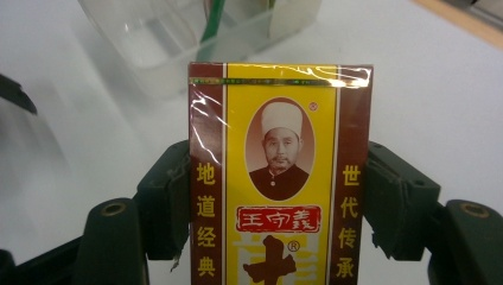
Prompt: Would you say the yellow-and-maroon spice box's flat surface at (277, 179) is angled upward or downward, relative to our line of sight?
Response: downward

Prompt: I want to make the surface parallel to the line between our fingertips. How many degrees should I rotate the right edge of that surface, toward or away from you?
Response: 0°

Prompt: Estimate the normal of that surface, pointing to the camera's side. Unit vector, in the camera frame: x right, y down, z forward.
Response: [0.01, 0.11, -0.99]

